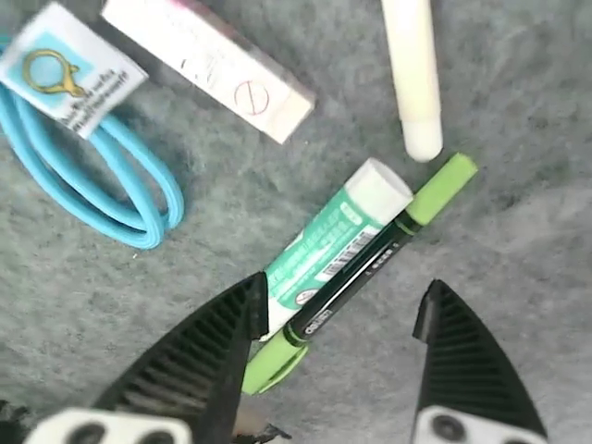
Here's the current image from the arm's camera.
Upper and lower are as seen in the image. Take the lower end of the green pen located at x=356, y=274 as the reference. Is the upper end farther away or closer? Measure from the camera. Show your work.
Ends: upper x=469, y=158; lower x=243, y=391
Axis, lower to upper (right, down, forward): [0.56, -0.70, -0.45]
Result: Closer.
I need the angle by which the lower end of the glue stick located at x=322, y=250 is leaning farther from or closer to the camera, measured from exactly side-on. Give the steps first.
Ends: lower x=253, y=332; upper x=391, y=170
Axis, upper to lower (right, down, forward): [-0.57, 0.72, 0.40]
Result: Farther by 26°.
